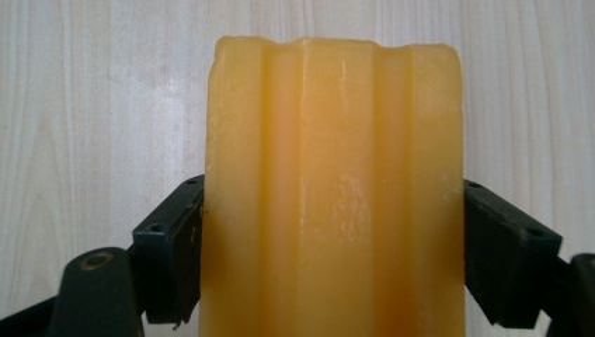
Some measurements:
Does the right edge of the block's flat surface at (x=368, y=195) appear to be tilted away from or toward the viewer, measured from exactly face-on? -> away from the viewer
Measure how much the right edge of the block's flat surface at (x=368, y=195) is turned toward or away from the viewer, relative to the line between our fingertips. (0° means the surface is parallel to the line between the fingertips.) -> 5 deg away from the viewer
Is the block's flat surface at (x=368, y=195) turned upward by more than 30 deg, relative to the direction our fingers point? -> no
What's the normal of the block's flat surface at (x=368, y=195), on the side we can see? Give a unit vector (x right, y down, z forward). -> x=0.10, y=-0.06, z=-0.99
